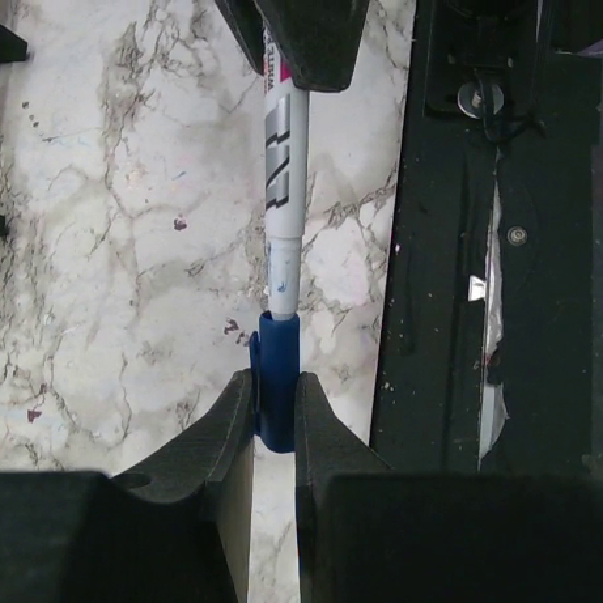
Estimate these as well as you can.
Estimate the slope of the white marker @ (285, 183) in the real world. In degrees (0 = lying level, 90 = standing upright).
39°
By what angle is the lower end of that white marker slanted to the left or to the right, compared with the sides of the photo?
left by 1°
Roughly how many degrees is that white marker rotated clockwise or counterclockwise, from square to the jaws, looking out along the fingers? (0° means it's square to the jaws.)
CW by 2°
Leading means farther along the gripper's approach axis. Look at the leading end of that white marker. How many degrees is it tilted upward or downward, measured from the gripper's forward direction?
up by 67°
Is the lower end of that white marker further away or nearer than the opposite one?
further away
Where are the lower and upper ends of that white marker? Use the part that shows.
(283, 319) and (287, 29)
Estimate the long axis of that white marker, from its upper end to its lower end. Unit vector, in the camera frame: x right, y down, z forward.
(-0.03, 0.91, 0.42)
